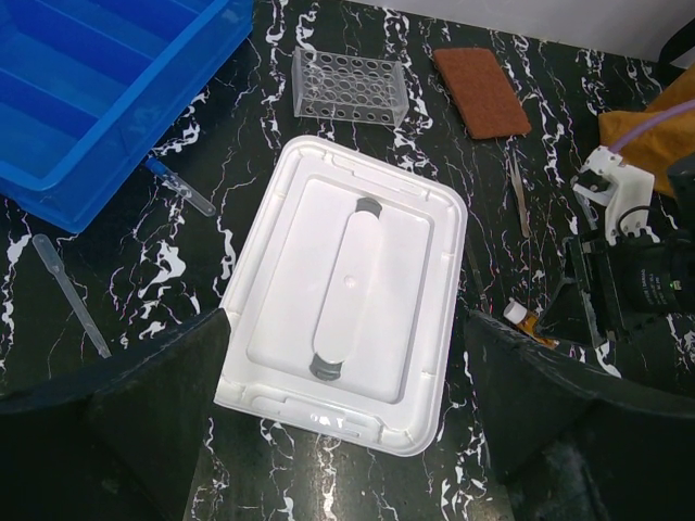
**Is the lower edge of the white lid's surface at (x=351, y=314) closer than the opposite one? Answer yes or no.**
Yes

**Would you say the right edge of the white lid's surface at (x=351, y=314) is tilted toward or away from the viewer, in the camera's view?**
Away from the viewer

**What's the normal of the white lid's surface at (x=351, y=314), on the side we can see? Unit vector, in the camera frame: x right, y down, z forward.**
(0.24, -0.40, -0.89)

